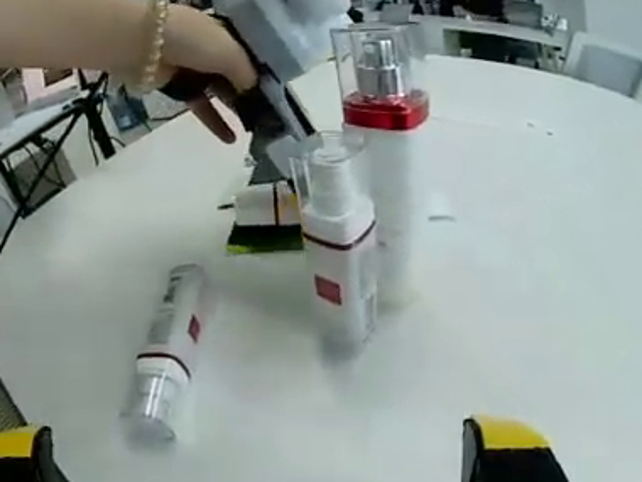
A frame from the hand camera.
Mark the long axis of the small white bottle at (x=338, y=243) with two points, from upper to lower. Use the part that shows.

(x=329, y=133) and (x=342, y=353)

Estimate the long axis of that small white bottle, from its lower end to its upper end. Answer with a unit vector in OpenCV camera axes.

x=-0.08, y=-0.84, z=-0.53

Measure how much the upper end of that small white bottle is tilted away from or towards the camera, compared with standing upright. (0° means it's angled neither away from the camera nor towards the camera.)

5 deg away.

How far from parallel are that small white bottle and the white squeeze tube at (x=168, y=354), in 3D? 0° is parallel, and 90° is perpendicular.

82 deg.

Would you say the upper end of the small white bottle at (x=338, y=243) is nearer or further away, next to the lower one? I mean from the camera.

Nearer.

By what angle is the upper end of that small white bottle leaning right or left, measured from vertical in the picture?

3 deg left.

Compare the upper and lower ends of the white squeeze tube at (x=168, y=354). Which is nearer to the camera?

Lower.

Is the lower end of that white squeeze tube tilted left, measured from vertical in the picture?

Yes.

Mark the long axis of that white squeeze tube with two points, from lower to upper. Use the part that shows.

(x=144, y=442) and (x=195, y=266)

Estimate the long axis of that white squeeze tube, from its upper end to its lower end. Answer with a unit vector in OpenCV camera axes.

x=0.02, y=0.65, z=-0.76

